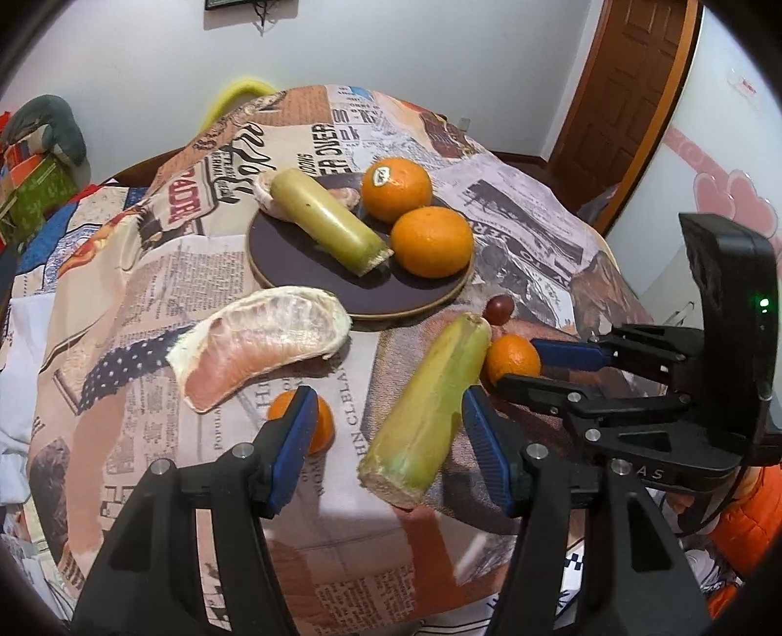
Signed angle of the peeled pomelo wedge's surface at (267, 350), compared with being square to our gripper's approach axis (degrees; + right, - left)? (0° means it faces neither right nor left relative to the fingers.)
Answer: 8
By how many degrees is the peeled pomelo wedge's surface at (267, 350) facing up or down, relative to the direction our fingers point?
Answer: 32 degrees up
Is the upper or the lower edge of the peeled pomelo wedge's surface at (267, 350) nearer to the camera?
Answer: Lower
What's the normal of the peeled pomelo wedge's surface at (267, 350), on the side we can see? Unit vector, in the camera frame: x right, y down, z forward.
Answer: x=0.13, y=-0.28, z=-0.95
